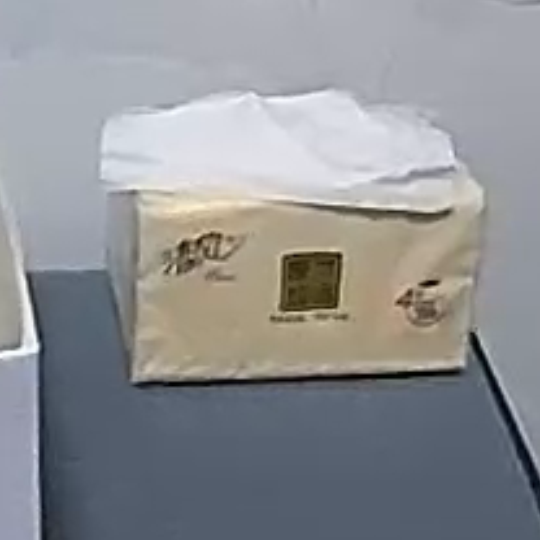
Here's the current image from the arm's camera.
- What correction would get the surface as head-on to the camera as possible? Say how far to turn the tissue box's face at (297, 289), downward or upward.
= Turn it 30° up
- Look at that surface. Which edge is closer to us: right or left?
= Left
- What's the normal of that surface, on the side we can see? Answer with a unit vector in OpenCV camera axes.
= (0.20, 0.47, -0.86)
